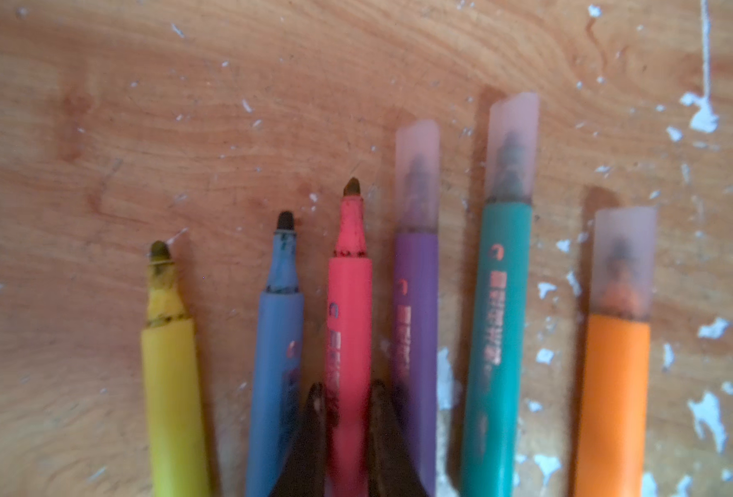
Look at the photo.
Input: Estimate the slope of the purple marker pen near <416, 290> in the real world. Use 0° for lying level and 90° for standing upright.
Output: 1°.
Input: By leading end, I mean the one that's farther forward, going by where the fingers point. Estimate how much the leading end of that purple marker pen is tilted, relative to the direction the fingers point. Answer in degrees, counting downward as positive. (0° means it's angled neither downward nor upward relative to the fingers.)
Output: -58
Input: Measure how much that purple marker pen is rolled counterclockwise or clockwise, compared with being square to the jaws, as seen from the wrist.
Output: 2° CW.
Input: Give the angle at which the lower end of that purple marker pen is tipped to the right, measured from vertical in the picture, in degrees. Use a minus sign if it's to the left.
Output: 0
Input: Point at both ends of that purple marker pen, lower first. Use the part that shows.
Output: <417, 494> and <415, 121>
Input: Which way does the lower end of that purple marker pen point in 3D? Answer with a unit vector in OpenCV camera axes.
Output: [-0.01, 1.00, -0.06]
